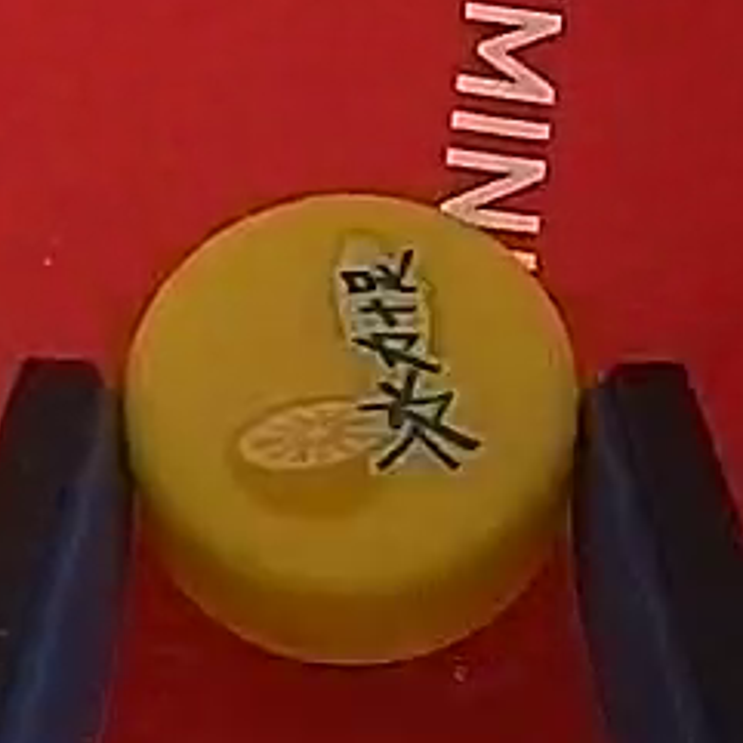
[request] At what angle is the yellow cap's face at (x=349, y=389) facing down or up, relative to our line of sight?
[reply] 26 degrees up
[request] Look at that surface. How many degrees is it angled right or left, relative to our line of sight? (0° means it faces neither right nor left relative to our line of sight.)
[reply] 1 degree left
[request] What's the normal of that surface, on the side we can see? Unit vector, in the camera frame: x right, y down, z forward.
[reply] (0.00, -0.45, -0.89)
